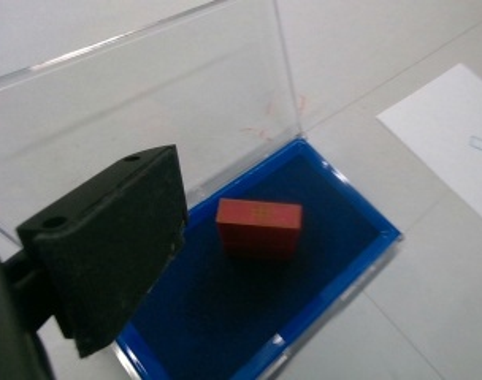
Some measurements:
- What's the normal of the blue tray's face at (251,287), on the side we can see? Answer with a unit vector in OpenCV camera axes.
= [-0.05, -0.48, -0.88]
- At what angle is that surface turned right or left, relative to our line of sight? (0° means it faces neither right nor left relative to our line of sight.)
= Left by 2°
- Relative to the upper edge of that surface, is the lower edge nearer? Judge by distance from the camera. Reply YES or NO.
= YES
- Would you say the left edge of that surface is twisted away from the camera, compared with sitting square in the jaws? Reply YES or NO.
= NO
